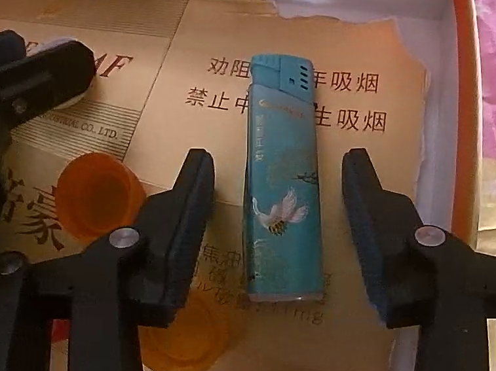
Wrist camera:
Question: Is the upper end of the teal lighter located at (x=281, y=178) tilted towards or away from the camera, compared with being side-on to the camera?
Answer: Away.

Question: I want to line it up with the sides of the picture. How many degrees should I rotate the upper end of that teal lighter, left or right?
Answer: Turn it right by 1°.

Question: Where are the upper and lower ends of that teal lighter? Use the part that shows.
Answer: (x=280, y=53) and (x=283, y=300)

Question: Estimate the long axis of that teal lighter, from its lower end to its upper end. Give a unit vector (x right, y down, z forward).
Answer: [0.02, -0.96, 0.29]

